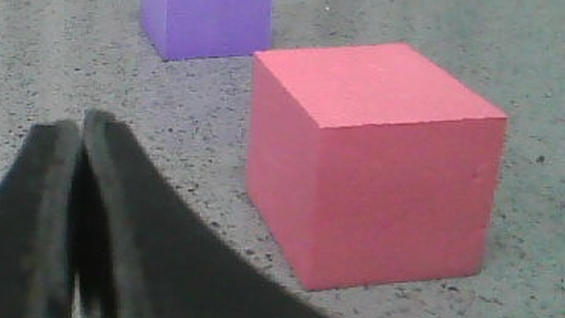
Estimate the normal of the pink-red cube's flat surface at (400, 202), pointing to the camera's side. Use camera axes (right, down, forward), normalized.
(0.32, 0.50, -0.80)
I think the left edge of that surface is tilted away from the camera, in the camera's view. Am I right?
No
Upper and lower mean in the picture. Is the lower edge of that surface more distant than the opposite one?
Yes
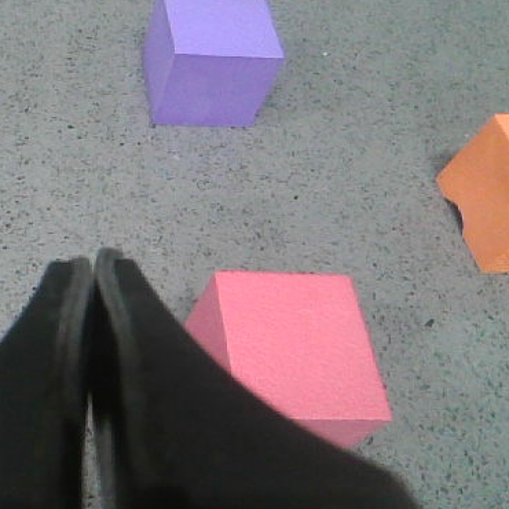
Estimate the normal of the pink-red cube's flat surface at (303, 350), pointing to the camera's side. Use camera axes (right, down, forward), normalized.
(0.31, -0.48, -0.82)
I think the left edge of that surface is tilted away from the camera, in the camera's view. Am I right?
No
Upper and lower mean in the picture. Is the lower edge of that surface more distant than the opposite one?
No
